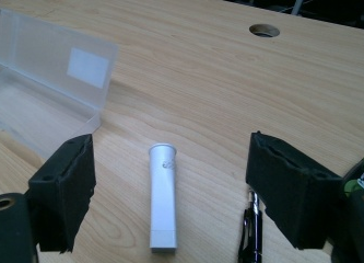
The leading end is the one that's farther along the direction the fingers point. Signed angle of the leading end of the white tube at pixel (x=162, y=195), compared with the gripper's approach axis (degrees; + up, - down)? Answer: 34
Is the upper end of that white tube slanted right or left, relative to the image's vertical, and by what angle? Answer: 1 degree left.
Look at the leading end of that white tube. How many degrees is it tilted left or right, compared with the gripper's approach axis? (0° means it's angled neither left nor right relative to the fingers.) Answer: 1 degree right.
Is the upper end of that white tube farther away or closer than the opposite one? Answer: Farther away.
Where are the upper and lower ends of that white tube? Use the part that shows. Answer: (x=161, y=144) and (x=163, y=252)
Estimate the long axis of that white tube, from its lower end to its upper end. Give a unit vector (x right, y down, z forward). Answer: x=-0.07, y=-0.78, z=0.62
